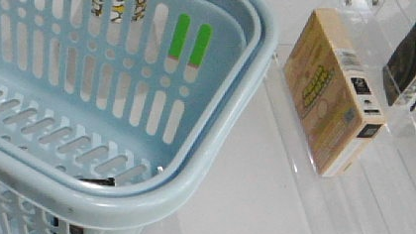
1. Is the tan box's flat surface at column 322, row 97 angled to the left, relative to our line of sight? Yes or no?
yes
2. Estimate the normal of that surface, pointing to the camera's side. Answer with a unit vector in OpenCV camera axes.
x=-0.94, y=-0.03, z=-0.34
